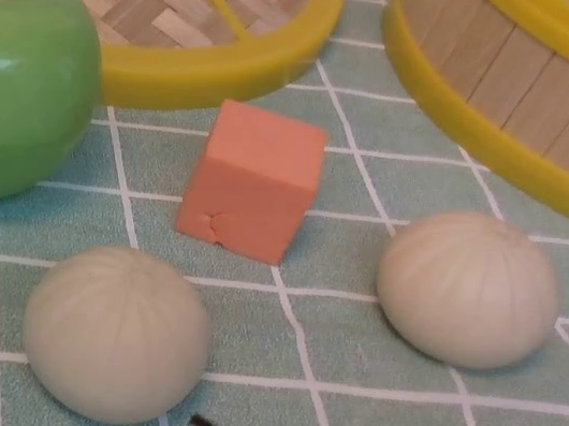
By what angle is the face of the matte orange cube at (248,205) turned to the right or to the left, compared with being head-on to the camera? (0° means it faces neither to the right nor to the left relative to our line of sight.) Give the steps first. Normal (right, down, forward): x=-0.12, y=0.61, z=-0.78
Result: Left by 11 deg
